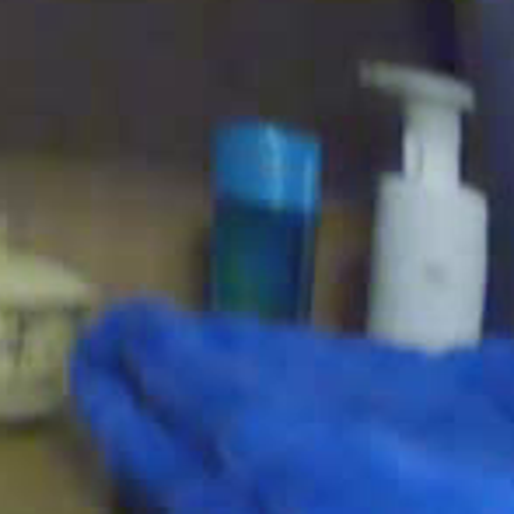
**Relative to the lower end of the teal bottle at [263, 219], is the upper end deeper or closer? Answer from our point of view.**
Closer.

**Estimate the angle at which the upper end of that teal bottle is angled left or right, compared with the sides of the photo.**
2° right.

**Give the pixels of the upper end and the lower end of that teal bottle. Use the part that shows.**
[265, 121] and [257, 320]

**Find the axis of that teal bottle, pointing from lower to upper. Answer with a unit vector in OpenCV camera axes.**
(0.11, -0.98, -0.19)

